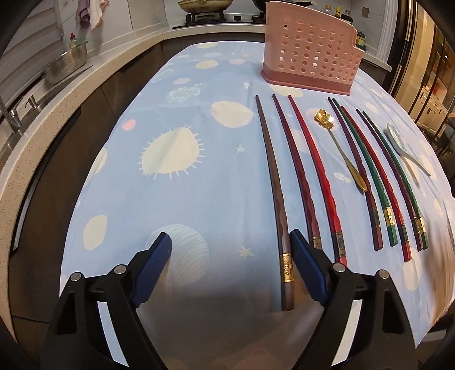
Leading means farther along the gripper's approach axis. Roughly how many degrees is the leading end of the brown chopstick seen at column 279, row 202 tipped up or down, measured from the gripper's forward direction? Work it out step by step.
Ends: upper column 256, row 95; lower column 288, row 310
Axis, lower to upper (right, down, forward): (0.00, -0.84, 0.54)
Fingers: (-0.01, -0.27, 0.96)
Result: Up by 42°.
